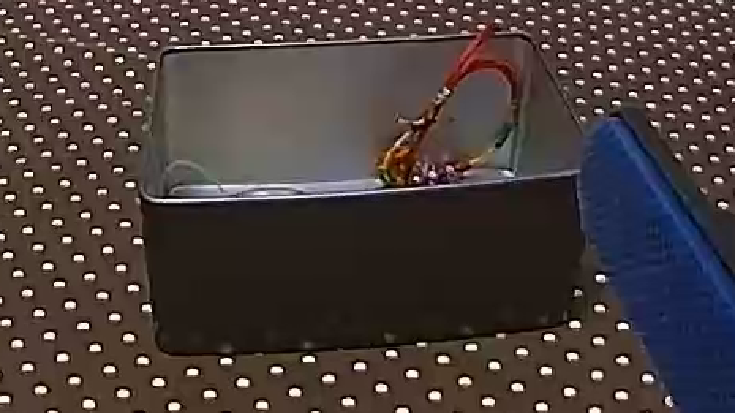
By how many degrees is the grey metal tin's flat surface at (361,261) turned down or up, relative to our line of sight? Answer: 42 degrees down
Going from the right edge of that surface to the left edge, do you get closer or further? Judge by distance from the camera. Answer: closer
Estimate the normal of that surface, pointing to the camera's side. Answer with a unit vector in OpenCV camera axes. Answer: (0.13, 0.62, -0.77)
